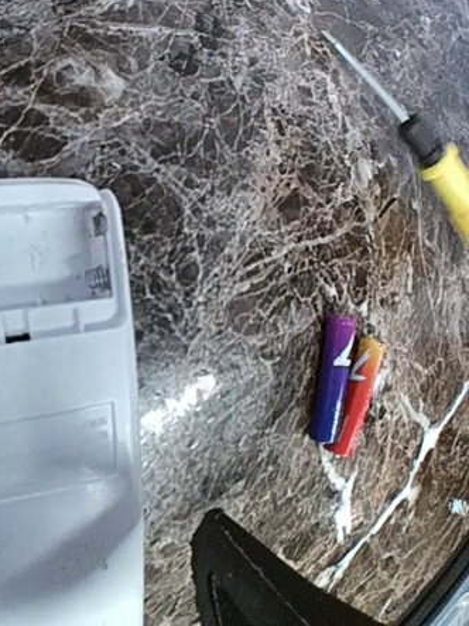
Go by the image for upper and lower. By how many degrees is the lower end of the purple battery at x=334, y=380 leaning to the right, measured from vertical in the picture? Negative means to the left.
-8
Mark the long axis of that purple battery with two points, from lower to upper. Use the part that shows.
x=323, y=444 and x=341, y=315
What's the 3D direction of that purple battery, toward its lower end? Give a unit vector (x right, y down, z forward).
(-0.09, 1.00, -0.01)
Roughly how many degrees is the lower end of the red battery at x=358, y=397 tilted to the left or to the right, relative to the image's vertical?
left by 13°
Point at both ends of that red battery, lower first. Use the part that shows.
x=343, y=456 and x=370, y=338
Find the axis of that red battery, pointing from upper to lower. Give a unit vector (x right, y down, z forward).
(-0.21, 0.97, -0.15)
